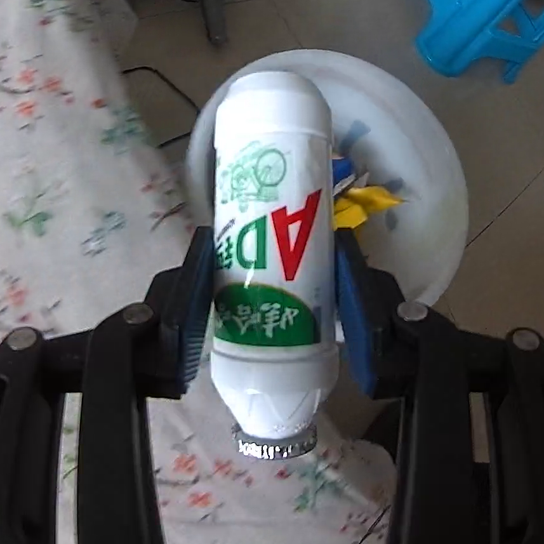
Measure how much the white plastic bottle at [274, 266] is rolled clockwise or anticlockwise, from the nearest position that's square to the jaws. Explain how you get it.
Ends: upper [274, 71]; lower [274, 458]
Axis, lower to upper (right, down, forward): (0.00, -1.00, -0.02)
Fingers: (-0.01, -0.57, 0.82)
Result: 0 deg
